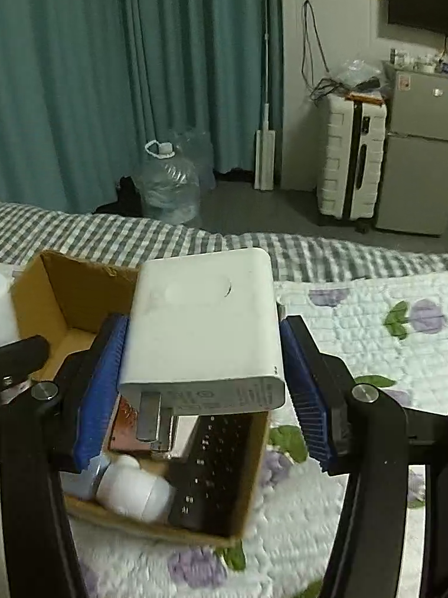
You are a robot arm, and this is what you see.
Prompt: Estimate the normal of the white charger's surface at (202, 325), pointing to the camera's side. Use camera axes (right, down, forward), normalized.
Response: [-0.12, -0.59, -0.80]

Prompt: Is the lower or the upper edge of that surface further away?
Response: Upper

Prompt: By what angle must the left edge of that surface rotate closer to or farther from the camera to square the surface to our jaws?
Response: Turn it closer to the camera by 9 deg

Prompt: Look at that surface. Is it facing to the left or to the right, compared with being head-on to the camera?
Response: Left

